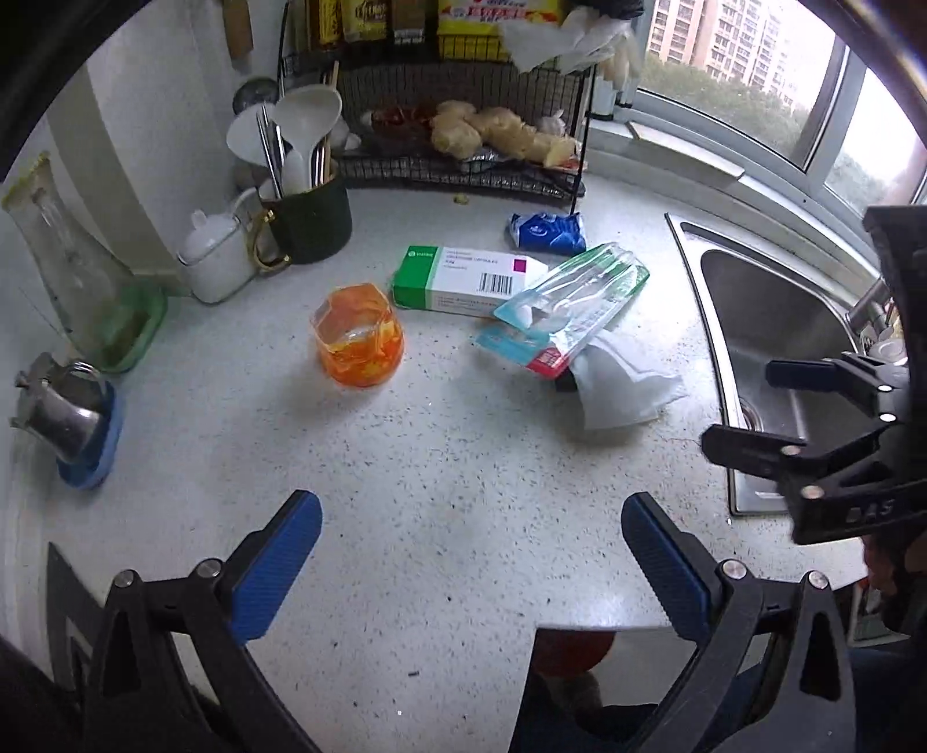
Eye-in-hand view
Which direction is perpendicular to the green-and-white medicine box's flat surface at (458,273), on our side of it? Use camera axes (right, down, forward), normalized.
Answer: (0.02, -0.48, -0.88)
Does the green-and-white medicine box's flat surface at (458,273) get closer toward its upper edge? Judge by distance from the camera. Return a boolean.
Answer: False
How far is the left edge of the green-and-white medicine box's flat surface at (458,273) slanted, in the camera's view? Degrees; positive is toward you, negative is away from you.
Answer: 1
